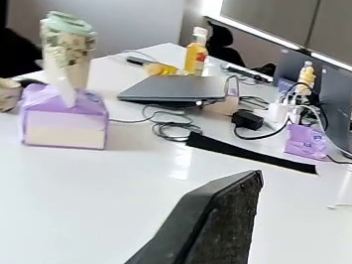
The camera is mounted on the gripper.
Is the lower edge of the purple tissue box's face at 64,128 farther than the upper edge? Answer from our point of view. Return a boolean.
true
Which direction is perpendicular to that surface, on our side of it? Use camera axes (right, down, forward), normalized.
[0.22, 0.27, -0.94]
